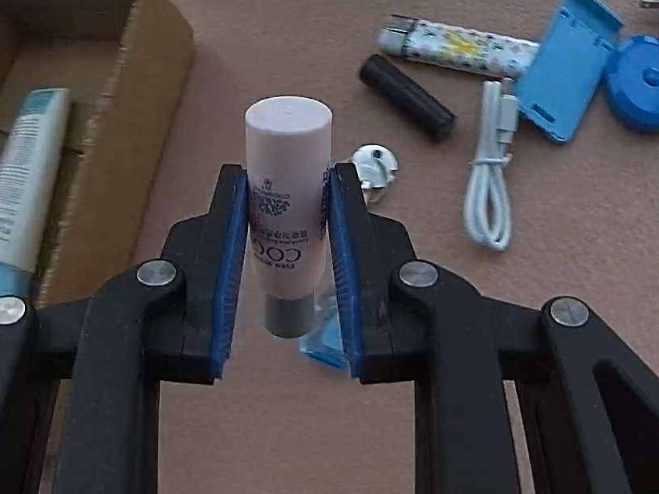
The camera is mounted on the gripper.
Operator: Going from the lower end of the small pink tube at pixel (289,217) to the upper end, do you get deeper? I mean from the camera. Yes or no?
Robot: no
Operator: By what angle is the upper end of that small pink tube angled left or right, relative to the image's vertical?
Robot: 0°
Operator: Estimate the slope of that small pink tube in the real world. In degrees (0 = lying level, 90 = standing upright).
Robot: 41°
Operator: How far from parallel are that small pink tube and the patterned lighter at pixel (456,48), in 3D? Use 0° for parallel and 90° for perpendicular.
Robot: 83°
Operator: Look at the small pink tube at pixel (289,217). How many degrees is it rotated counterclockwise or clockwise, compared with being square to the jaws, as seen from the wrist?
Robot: counterclockwise by 1°
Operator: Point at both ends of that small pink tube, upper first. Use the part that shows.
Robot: (289,95) and (289,338)
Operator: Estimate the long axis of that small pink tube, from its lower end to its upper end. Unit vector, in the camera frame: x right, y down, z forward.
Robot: (0.03, -0.84, -0.54)
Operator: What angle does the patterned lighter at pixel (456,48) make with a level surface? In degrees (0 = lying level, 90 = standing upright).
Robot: 0°
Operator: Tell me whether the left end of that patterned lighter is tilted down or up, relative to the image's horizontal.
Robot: up
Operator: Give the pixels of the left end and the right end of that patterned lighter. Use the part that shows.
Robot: (378,33) and (535,64)
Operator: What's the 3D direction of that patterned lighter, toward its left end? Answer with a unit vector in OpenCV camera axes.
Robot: (-0.91, -0.33, 0.24)
